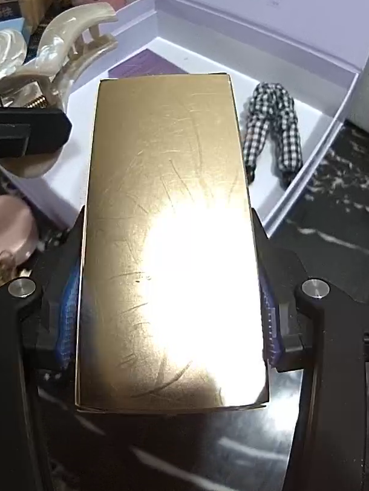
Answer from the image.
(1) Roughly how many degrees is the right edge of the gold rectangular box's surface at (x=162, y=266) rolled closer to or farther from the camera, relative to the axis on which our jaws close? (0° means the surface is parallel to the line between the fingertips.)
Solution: 3° closer.
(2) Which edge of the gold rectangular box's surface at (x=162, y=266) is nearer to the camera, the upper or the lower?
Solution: Lower.
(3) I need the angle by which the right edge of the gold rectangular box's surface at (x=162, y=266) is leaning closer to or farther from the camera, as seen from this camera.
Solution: 4° closer.
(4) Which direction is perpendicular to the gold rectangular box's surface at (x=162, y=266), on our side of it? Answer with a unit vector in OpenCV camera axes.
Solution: x=-0.01, y=-0.28, z=-0.96
